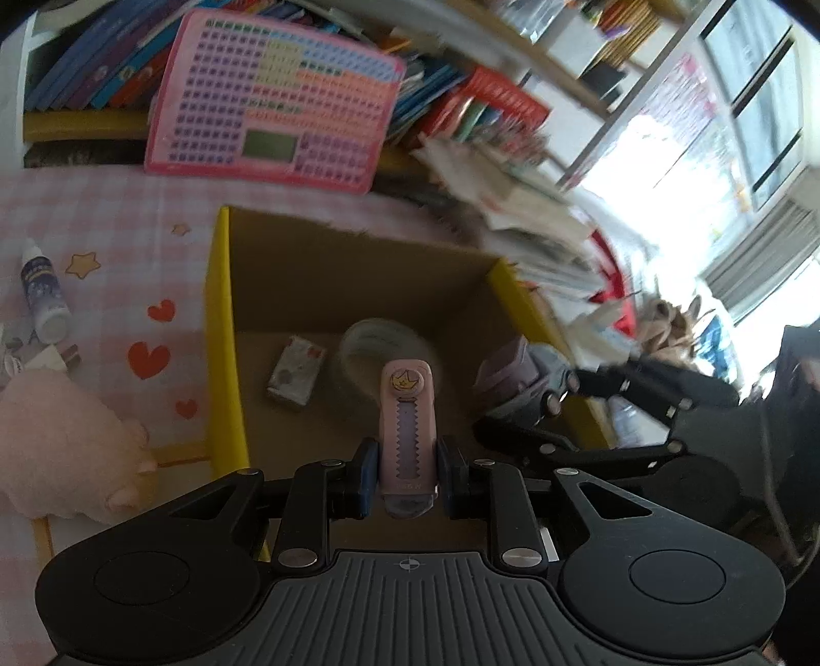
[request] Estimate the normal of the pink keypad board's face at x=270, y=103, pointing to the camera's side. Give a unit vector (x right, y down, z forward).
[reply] x=0.54, y=0.47, z=-0.70
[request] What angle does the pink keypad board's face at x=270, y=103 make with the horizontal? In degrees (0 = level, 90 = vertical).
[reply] 66°
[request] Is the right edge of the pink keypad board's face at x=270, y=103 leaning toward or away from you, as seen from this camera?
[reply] Away from me
